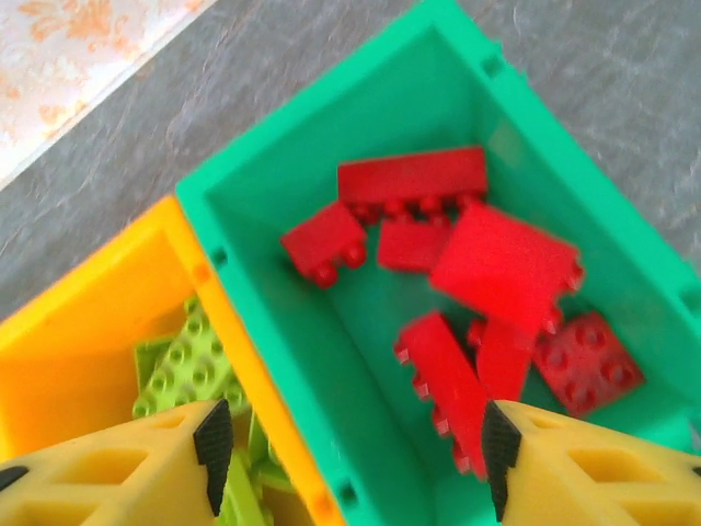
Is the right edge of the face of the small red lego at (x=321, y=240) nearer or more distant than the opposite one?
nearer
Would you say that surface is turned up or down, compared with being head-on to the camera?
up
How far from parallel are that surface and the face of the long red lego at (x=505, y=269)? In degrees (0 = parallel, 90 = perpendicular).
6°
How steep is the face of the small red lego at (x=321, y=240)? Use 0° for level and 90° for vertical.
3°
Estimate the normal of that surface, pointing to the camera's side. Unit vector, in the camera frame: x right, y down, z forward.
[-0.26, -0.18, -0.95]
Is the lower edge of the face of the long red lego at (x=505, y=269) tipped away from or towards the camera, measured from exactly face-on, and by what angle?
4° towards
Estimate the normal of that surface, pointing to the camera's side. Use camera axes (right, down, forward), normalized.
[-0.28, -0.08, -0.96]
